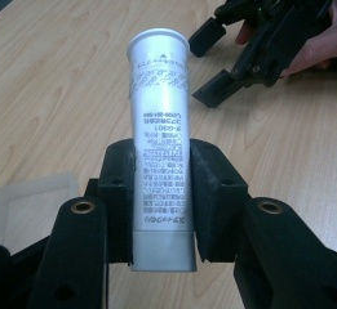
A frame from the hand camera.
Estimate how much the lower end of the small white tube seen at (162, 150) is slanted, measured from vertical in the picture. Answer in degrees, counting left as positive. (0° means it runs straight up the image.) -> 0
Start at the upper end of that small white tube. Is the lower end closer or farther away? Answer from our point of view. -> Closer.
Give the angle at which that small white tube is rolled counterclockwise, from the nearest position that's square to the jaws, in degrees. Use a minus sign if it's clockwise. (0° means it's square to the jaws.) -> -1
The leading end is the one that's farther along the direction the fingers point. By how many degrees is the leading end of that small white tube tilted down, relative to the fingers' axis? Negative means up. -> -55
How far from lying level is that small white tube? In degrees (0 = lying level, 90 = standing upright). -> 18°.
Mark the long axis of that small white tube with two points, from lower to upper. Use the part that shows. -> (162, 271) and (161, 28)
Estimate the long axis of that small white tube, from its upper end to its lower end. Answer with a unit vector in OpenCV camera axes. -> [0.01, 0.96, -0.28]
